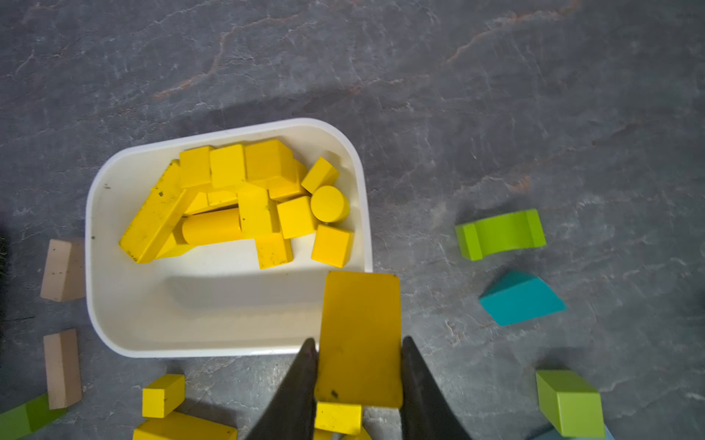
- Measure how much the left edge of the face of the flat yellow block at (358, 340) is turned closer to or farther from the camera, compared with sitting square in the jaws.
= 1 degree farther
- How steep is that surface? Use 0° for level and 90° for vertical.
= 23 degrees
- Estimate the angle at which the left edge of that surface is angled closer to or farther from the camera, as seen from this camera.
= 0 degrees
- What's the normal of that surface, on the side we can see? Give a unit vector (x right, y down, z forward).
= (-0.02, -0.41, -0.91)
